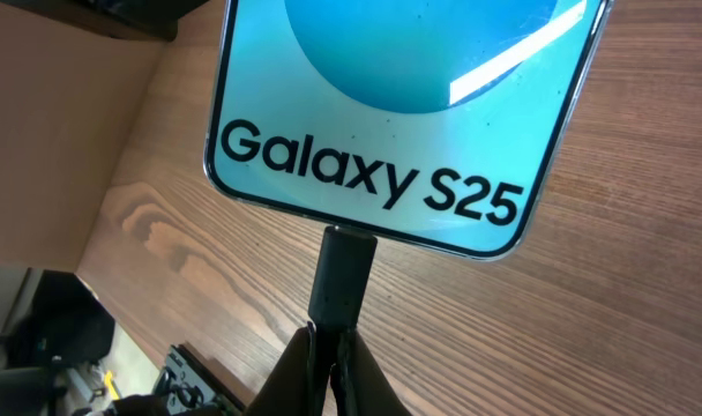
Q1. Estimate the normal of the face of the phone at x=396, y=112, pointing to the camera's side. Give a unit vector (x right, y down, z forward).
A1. (-0.06, 0.14, -0.99)

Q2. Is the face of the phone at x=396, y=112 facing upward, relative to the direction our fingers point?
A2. Yep

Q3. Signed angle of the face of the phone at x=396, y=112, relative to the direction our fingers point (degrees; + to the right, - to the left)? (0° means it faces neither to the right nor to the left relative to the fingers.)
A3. -7

